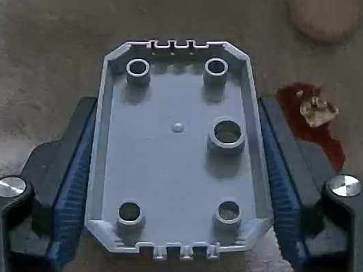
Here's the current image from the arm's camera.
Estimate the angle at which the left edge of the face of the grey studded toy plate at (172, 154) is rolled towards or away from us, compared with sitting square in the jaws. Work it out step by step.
Normal (right, down, forward): [0.01, -0.46, -0.89]
Line between the fingertips: [1.00, 0.00, 0.01]
Result: 0 degrees.
